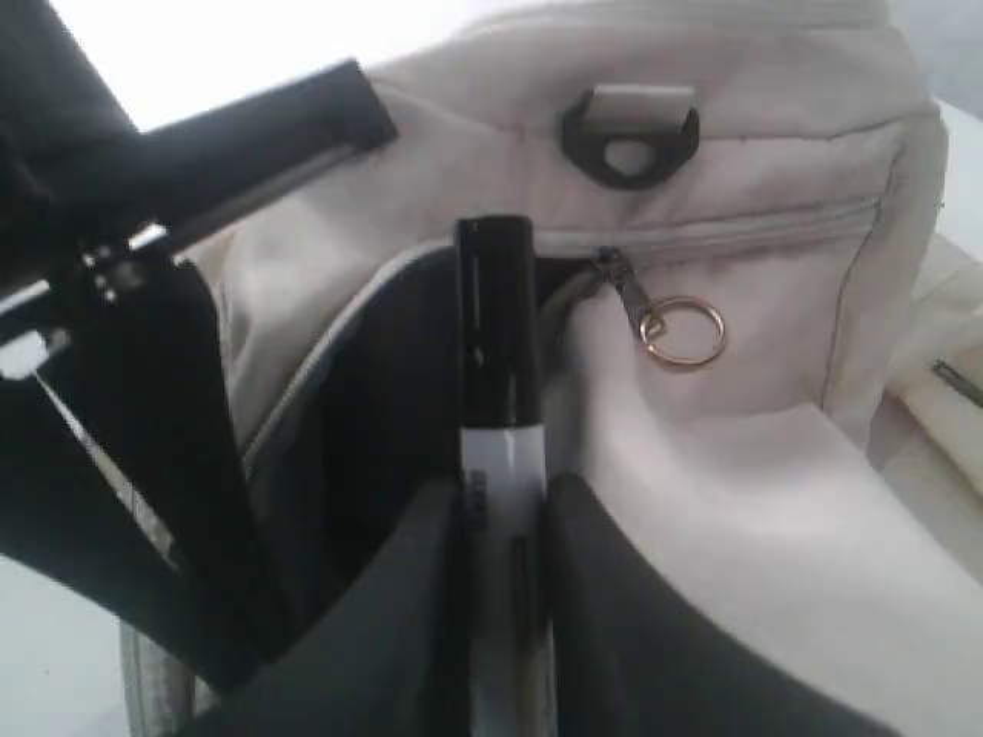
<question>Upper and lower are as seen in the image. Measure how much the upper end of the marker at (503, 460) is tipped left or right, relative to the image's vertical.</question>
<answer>0°</answer>
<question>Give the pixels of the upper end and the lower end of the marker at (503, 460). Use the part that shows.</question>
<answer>(501, 216) and (505, 736)</answer>
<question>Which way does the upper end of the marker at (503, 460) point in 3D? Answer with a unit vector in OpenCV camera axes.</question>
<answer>(-0.01, -1.00, 0.05)</answer>
